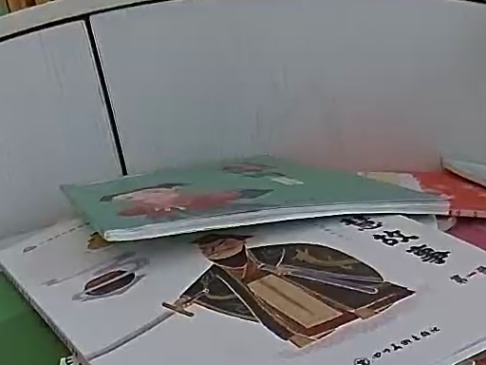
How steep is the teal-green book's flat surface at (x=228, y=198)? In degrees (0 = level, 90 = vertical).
5°
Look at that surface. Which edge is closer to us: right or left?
right
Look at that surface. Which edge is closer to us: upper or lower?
lower
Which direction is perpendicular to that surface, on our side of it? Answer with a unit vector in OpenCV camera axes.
x=-0.08, y=-0.98, z=-0.18
